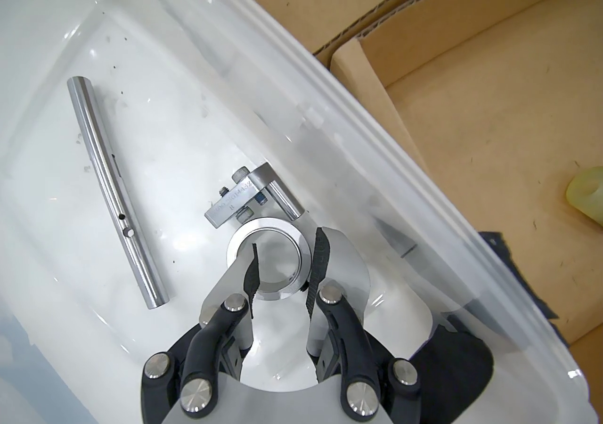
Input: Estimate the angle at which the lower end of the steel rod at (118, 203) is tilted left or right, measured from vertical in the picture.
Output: 20 deg right
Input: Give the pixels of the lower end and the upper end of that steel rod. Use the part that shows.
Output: (158, 306) and (76, 76)
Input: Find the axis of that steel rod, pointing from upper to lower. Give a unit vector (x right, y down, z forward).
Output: x=0.31, y=0.95, z=-0.02
